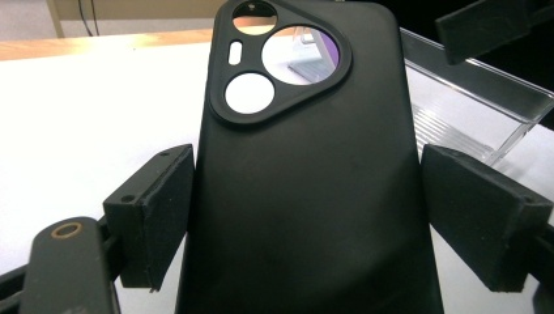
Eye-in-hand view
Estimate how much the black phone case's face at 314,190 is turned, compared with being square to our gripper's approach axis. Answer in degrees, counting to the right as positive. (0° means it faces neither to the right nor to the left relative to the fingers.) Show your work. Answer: Normal (right, down, forward): [-0.04, -0.31, -0.95]
Fingers: [0.00, -0.30, 0.95]
Result: -3
